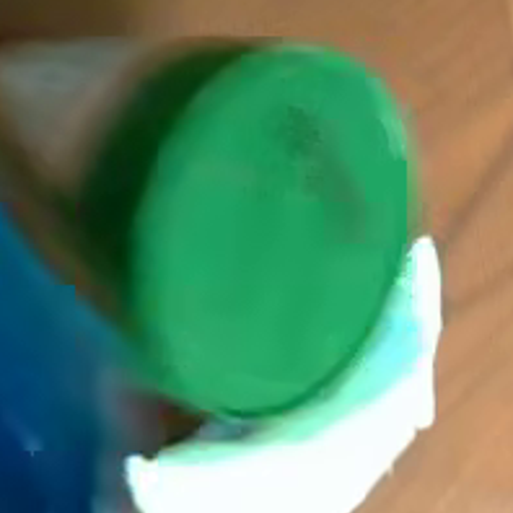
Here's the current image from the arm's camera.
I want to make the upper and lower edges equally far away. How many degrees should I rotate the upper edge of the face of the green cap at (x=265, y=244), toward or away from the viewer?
turn it 14° away from the viewer

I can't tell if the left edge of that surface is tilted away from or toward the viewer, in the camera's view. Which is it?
toward the viewer

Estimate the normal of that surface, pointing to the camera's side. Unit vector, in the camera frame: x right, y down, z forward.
[0.64, 0.20, -0.74]

